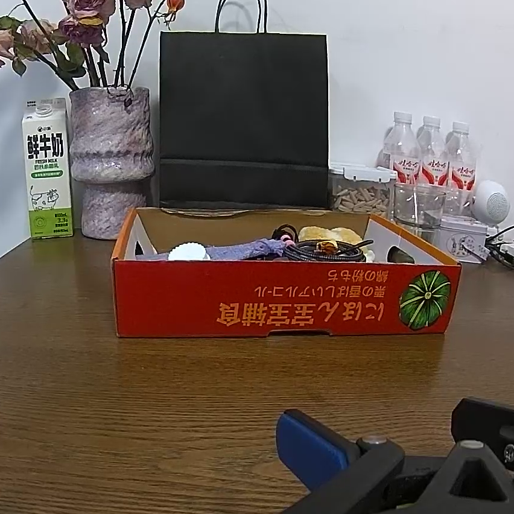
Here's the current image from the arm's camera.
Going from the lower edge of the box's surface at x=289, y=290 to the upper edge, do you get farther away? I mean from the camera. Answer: no
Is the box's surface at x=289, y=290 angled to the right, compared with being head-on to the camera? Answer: yes
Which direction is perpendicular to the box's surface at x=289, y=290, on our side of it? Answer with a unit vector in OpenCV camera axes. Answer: [0.19, 0.35, -0.92]
